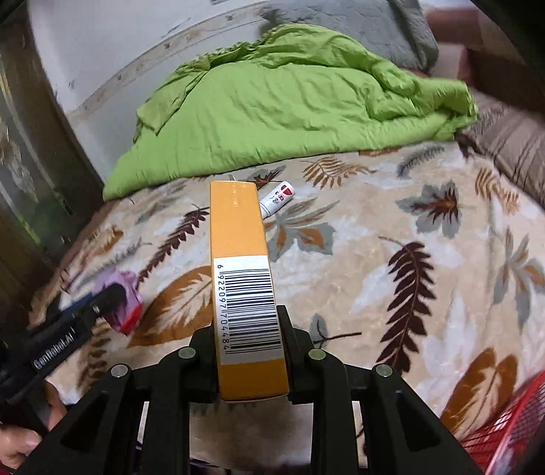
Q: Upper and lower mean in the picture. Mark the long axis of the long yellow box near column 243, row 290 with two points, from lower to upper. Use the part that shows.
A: column 254, row 400 and column 234, row 179
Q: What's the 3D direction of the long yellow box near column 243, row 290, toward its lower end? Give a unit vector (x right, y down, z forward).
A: (0.15, 0.83, -0.53)
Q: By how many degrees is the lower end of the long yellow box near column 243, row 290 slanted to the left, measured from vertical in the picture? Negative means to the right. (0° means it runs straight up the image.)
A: -5
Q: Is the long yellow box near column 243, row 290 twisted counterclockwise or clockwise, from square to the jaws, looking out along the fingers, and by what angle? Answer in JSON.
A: {"direction": "CCW", "degrees": 7}
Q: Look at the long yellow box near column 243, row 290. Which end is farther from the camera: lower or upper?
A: upper
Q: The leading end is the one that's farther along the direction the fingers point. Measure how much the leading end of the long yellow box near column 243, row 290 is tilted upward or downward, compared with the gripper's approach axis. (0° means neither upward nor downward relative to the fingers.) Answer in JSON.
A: {"direction": "up", "degrees": 46}
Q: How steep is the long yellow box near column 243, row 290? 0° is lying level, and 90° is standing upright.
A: 18°
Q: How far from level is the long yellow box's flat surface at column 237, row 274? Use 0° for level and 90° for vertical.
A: 25°
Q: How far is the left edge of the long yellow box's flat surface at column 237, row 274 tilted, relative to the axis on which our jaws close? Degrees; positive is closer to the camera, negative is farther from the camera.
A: 1
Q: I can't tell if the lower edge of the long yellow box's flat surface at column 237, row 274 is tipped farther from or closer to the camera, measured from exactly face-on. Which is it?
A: closer
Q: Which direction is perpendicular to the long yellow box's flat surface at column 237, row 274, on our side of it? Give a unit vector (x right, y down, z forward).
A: (0.11, -0.56, -0.82)
